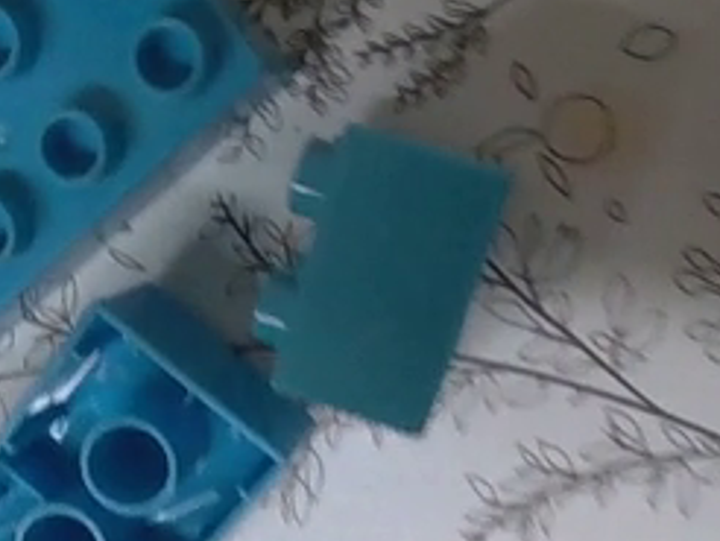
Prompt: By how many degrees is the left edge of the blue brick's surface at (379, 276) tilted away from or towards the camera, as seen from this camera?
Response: Away by 7 degrees

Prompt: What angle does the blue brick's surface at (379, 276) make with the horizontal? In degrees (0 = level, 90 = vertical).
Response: 2 degrees

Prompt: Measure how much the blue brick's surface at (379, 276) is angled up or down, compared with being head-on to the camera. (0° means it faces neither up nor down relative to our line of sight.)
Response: Down by 6 degrees

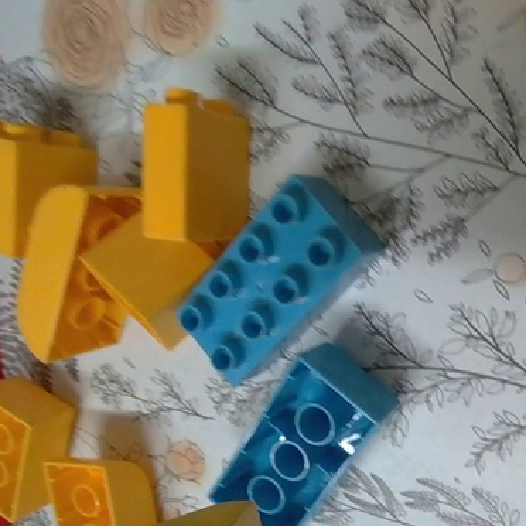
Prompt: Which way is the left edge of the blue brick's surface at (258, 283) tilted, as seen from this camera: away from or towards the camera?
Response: Away

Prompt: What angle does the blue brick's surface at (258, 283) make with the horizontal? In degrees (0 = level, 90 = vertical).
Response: 0 degrees

